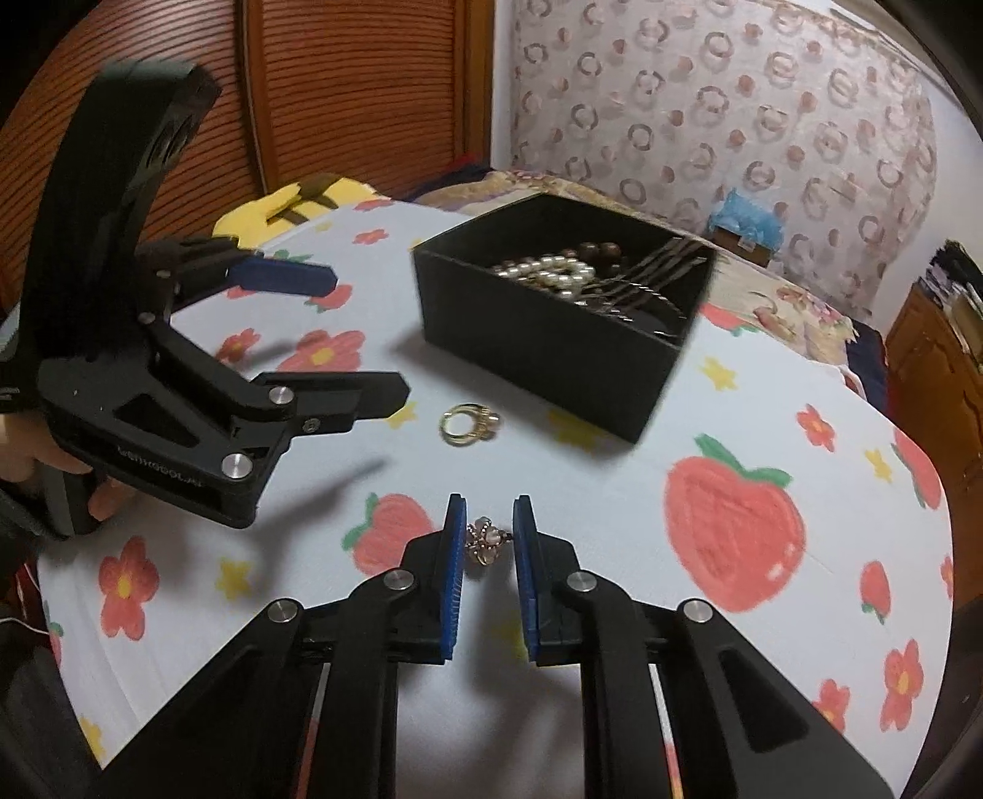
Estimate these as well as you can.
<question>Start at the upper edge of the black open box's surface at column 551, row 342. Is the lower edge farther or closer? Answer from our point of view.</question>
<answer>Farther</answer>
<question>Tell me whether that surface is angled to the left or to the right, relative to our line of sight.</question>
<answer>Left</answer>
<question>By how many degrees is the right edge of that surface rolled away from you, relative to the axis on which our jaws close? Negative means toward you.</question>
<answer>-36</answer>
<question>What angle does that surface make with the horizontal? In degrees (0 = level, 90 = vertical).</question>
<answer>89 degrees</answer>
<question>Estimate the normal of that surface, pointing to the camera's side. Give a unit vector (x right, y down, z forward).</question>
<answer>x=-0.58, y=0.61, z=-0.55</answer>
